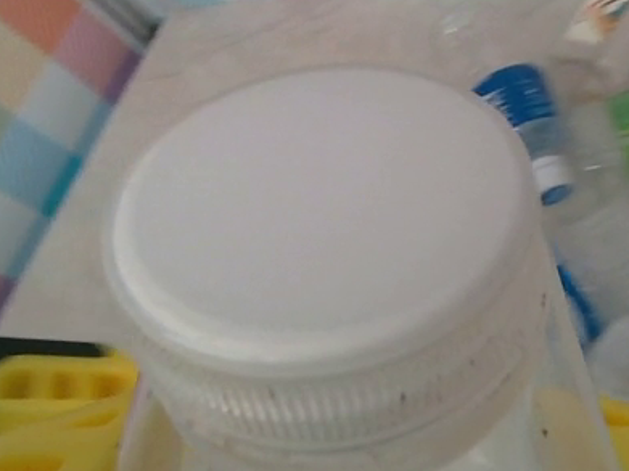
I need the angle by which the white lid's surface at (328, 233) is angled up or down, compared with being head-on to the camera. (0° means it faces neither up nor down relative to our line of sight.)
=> Up by 40 degrees
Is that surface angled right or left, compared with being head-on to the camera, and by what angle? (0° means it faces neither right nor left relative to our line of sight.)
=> Left by 10 degrees
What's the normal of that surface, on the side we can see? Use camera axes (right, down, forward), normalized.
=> (-0.15, -0.64, -0.76)
